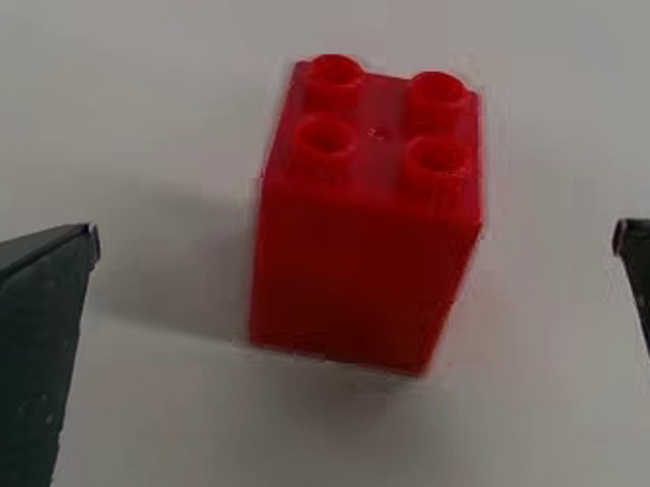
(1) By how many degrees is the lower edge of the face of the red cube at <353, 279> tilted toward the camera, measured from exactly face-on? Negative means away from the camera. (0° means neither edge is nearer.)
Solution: -48
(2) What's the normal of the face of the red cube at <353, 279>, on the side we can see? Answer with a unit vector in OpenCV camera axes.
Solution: [-0.13, 0.71, -0.69]
